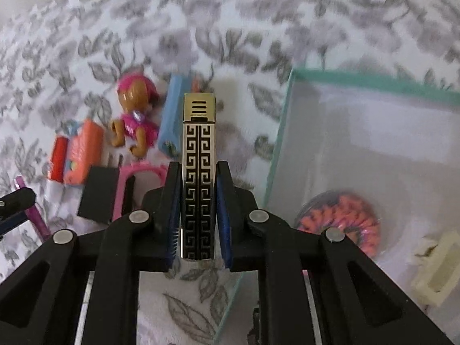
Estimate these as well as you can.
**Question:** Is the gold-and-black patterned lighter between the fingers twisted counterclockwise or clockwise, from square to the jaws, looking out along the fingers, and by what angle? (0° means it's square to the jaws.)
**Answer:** 1 degree clockwise

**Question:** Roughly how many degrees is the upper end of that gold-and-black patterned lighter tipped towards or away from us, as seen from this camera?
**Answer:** 5 degrees away from us

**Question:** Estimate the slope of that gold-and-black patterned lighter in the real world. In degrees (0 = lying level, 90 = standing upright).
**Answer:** 9 degrees

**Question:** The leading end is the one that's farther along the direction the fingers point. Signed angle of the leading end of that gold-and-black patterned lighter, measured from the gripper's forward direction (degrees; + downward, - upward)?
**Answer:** -54

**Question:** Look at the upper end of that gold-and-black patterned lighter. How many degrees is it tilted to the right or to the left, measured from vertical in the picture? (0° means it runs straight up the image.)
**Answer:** 1 degree to the right

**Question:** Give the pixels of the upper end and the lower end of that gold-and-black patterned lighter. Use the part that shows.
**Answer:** x=200, y=92 and x=196, y=260

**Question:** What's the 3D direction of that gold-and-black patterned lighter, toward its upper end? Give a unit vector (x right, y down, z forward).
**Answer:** (-0.01, -1.00, 0.09)

